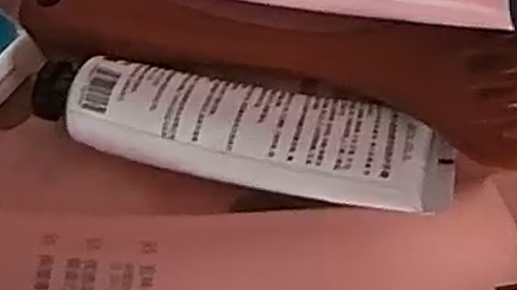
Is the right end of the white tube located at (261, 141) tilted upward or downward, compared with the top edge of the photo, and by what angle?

down by 12 degrees

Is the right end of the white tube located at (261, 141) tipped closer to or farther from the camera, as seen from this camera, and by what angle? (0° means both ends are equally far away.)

closer by 8 degrees

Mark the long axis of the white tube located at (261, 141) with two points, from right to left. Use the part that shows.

(458, 174) and (67, 88)

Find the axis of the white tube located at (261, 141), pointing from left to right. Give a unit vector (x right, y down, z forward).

x=0.96, y=0.24, z=-0.13

